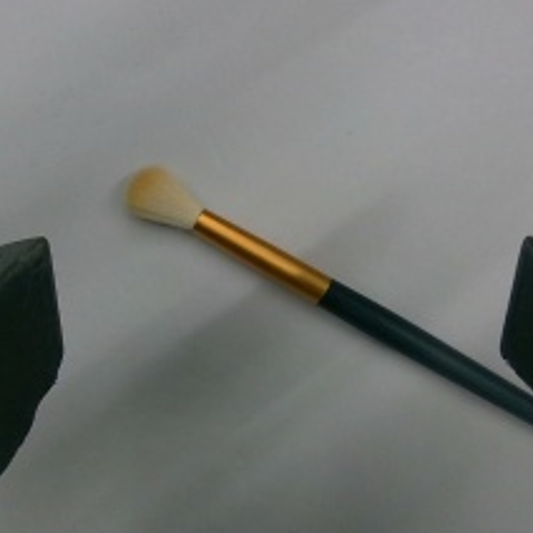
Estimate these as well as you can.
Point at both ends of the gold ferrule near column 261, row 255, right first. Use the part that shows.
column 325, row 291 and column 197, row 219

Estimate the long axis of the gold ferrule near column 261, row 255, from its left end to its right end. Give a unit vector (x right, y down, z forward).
x=0.87, y=0.48, z=0.09

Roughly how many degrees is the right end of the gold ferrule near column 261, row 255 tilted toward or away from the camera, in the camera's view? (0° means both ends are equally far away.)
Away by 4°

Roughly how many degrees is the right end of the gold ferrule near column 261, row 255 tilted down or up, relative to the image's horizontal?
Down by 29°

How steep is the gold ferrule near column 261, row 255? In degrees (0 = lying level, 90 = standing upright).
2°

